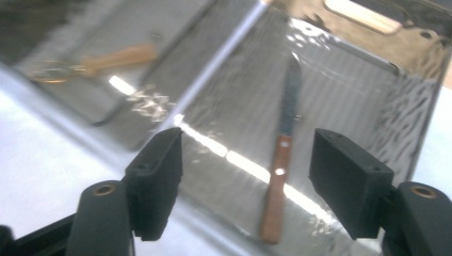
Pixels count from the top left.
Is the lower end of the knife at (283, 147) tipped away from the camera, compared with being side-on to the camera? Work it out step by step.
Ends: lower (268, 242); upper (297, 56)
Axis, upper to lower (right, down, forward): [-0.24, 0.89, -0.39]
Result: no
